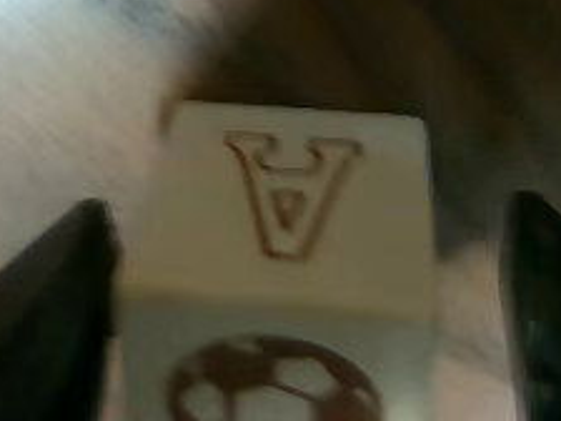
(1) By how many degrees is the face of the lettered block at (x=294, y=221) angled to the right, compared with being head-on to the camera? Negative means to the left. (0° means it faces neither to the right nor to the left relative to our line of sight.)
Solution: 2
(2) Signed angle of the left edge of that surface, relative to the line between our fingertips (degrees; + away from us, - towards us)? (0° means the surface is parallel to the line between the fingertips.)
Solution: -2
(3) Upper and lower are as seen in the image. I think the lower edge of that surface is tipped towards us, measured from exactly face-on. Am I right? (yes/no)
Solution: Yes.
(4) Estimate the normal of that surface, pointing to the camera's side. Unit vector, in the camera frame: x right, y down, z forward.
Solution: (0.02, -0.72, -0.69)
